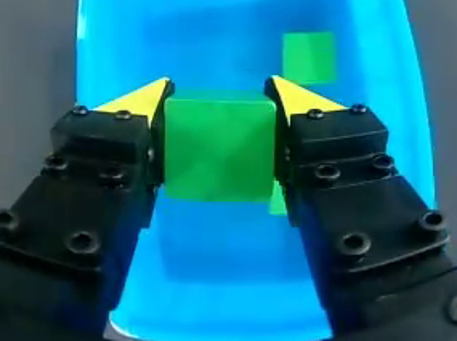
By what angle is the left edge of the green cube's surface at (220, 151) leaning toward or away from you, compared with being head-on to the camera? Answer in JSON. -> {"direction": "away", "degrees": 5}
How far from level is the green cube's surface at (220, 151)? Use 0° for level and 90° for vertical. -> 13°
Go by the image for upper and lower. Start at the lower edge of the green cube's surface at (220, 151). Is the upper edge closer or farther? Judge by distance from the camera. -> closer
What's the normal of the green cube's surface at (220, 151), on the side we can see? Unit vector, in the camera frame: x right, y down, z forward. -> x=-0.06, y=0.38, z=-0.92
